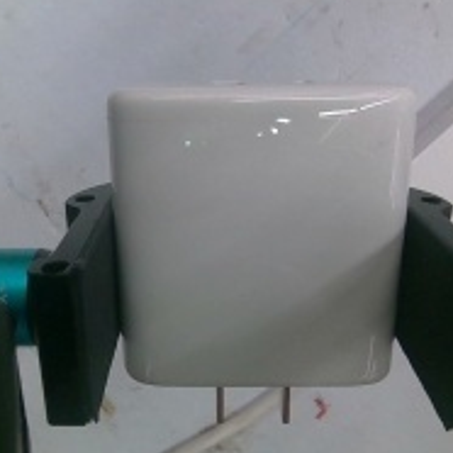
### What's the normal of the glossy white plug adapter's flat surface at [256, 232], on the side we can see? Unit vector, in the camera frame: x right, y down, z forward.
(0.02, 0.28, -0.96)

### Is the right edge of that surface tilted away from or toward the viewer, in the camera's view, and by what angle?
4 deg away

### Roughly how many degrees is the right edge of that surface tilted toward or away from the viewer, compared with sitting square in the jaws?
1 deg toward

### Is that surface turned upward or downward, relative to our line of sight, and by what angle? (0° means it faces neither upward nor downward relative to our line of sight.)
17 deg down

